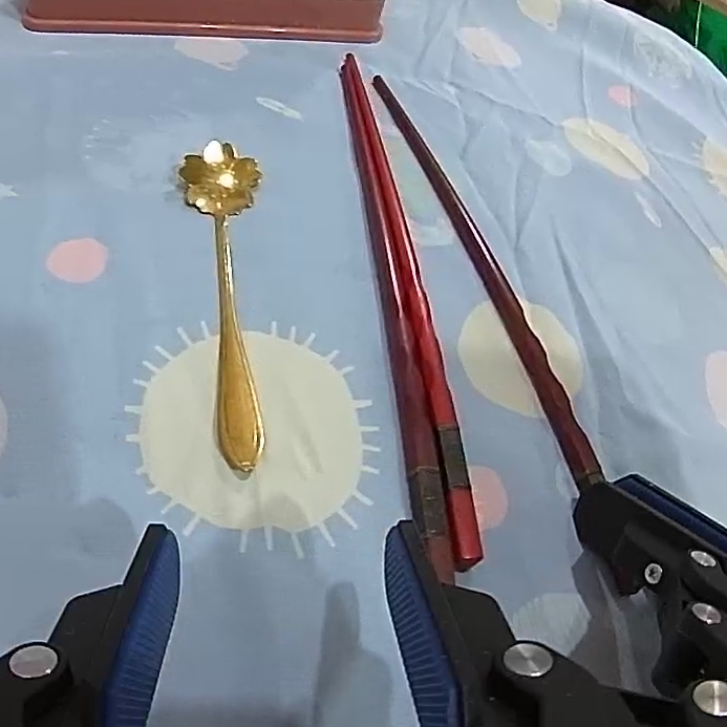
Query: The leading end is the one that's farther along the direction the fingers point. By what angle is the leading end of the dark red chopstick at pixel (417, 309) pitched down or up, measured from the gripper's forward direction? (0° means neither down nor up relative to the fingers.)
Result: 42 degrees up
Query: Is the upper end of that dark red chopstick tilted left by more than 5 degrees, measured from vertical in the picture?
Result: yes
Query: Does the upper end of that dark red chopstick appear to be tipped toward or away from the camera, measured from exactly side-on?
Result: away
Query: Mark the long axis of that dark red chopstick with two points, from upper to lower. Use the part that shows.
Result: (346, 54) and (471, 568)
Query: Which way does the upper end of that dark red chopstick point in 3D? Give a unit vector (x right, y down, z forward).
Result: x=-0.14, y=-0.83, z=0.53
